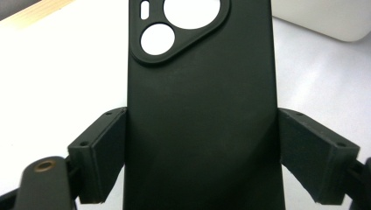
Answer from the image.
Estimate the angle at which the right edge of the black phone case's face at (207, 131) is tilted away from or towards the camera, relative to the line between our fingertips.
4° towards

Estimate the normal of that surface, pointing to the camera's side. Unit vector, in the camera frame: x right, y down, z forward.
(-0.08, -0.05, -1.00)

